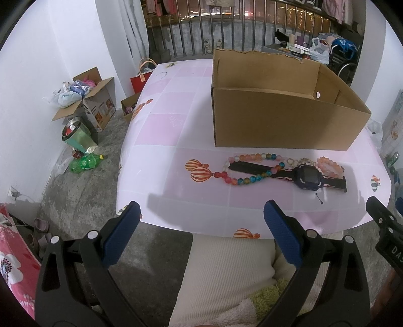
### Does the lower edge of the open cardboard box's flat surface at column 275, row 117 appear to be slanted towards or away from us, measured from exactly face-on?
away

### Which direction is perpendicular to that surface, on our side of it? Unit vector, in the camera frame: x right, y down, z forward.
[-0.09, 0.85, -0.52]

